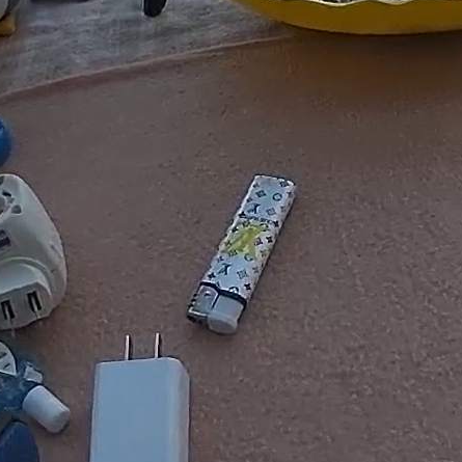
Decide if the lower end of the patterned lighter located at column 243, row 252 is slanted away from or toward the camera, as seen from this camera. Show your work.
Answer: Ends: lower column 206, row 328; upper column 281, row 175
Axis, upper to lower (right, down, forward): (-0.40, 0.76, -0.51)
Result: toward the camera
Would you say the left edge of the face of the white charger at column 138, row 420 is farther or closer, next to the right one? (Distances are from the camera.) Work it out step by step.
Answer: Normal (right, down, forward): (-0.16, -0.64, -0.76)
Result: farther
